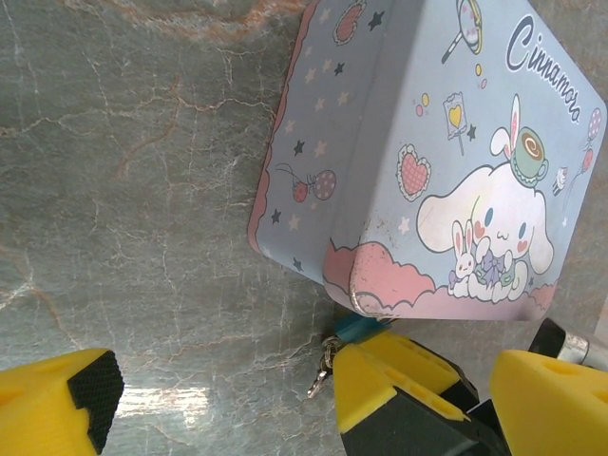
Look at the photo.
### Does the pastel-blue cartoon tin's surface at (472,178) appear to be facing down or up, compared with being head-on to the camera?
Down.

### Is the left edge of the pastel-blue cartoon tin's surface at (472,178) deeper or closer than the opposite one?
Closer.

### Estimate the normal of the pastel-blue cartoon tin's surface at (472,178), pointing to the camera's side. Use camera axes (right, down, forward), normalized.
[0.57, 0.20, -0.80]

